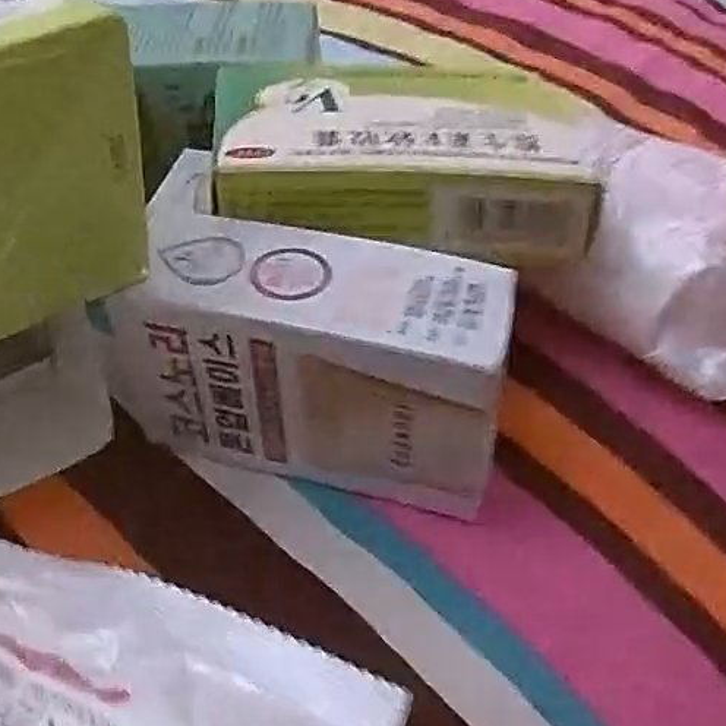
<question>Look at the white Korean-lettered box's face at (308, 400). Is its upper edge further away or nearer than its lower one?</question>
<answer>Nearer.</answer>
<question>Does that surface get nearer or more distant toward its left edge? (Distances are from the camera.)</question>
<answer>More distant.</answer>
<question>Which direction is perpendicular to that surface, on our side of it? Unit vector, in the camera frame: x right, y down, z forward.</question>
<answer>(-0.25, 0.70, -0.67)</answer>
